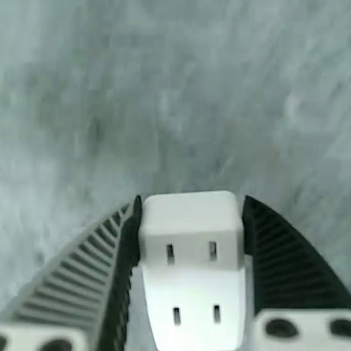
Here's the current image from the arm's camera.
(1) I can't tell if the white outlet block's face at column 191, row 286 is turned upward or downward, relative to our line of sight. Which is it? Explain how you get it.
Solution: Normal (right, down, forward): x=-0.08, y=0.36, z=-0.93
Result: Down.
